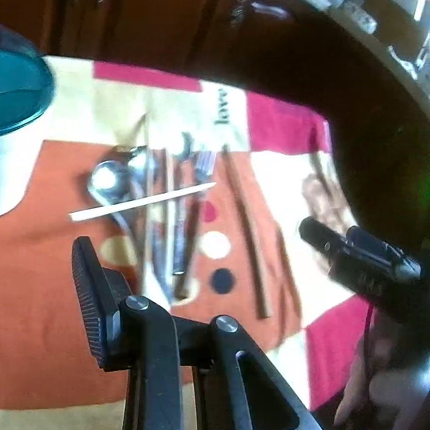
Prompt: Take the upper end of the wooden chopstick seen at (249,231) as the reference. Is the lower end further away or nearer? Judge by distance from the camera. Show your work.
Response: Ends: lower (265,318); upper (222,146)
Axis, upper to lower (right, down, forward): (0.22, 0.83, -0.52)
Result: nearer

